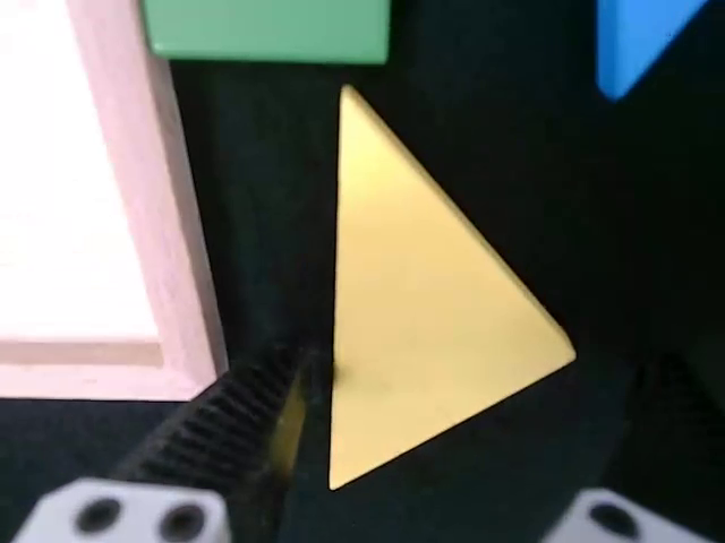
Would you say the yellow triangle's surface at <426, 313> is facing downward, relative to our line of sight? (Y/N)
Y
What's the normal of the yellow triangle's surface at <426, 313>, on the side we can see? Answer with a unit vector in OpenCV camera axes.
(-0.03, 0.55, -0.84)
